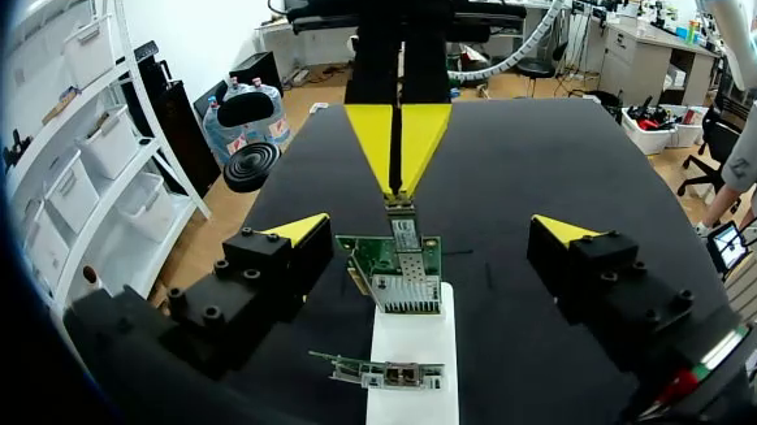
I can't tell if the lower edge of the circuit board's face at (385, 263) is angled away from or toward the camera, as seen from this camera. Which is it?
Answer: Away
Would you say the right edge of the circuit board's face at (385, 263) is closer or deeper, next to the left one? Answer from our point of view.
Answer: Closer
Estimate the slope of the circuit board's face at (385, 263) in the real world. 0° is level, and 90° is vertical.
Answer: 87 degrees
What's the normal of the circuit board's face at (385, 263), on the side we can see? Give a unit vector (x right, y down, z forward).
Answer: (-0.15, 0.74, -0.65)
